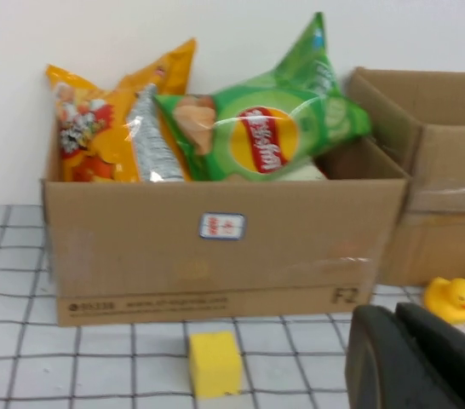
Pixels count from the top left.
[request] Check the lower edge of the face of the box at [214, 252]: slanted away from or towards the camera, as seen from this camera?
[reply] away
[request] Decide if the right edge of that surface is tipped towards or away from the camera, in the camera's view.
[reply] away
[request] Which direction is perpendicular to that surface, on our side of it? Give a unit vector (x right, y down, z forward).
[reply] (0.23, 0.54, -0.81)
